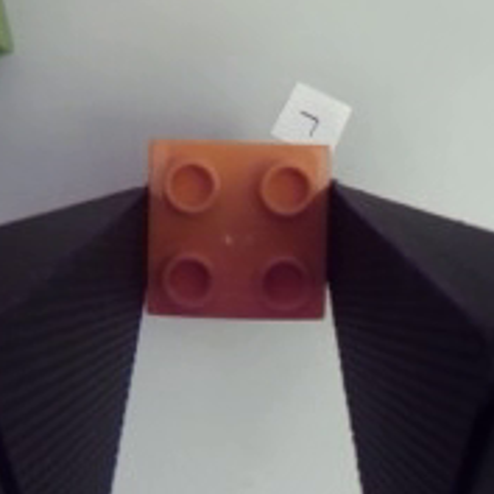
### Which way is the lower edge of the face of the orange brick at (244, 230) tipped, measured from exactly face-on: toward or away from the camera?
away from the camera

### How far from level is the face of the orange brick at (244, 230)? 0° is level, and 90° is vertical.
7°

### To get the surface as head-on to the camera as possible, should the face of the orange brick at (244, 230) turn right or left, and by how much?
turn it right by 2°

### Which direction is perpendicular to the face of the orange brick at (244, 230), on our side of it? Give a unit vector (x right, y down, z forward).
[-0.02, 0.20, -0.98]

